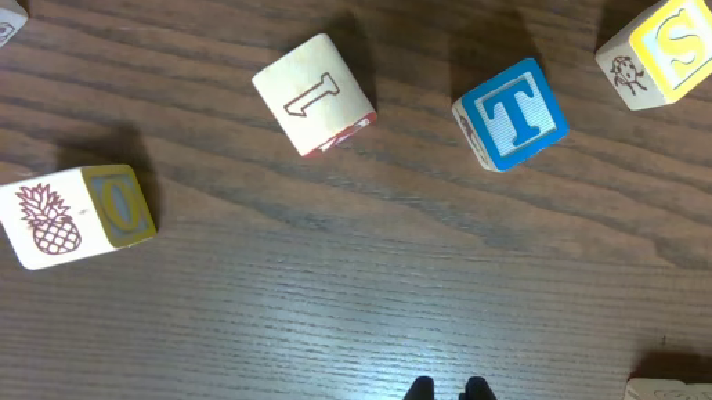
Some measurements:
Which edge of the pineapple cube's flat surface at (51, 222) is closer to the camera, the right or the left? the right edge
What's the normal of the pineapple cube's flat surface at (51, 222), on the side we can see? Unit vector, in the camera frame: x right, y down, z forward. x=-0.08, y=0.10, z=-0.99
